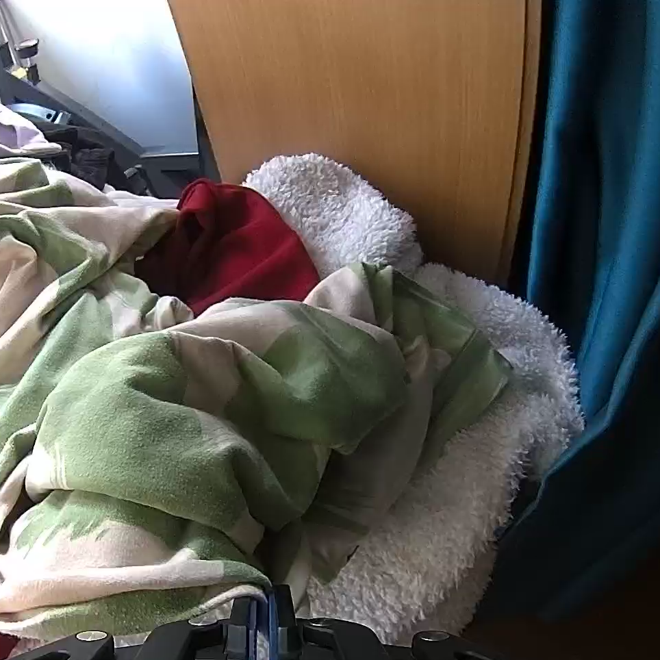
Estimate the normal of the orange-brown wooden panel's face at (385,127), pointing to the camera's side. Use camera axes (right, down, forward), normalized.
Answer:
x=-0.47, y=0.63, z=-0.62
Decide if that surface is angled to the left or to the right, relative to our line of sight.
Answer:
Left.
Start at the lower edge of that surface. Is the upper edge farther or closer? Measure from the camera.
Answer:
Closer.
